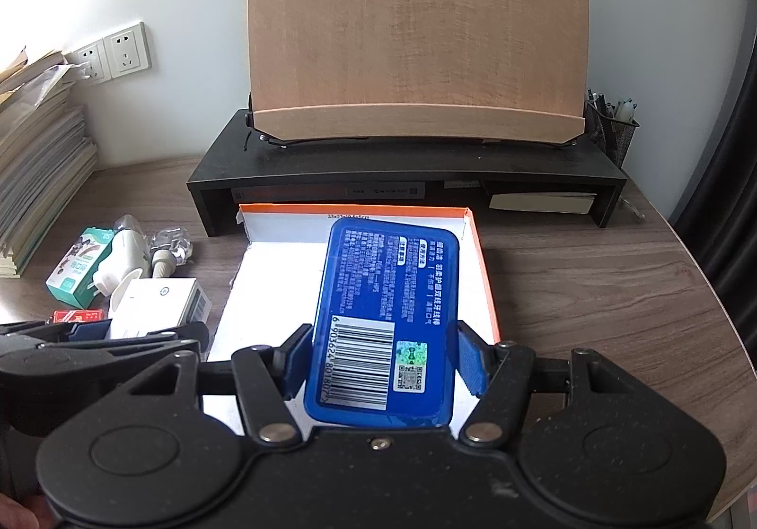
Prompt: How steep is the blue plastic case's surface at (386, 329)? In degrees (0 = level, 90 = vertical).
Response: 20°

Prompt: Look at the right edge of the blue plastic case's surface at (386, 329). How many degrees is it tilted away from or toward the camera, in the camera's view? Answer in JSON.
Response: {"direction": "away", "degrees": 5}

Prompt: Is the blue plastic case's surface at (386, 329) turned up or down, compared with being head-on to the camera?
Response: Up

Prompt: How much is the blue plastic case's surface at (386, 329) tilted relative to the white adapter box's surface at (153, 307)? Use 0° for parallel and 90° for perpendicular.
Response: 20°

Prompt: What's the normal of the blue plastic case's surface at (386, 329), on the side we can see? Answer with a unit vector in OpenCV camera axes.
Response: [0.06, -0.39, -0.92]

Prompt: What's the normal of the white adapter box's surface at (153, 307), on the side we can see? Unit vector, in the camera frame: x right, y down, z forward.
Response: [-0.06, -0.67, -0.74]

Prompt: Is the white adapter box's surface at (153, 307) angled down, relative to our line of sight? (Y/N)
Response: N

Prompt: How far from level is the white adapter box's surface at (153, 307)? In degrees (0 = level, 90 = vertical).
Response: 3°

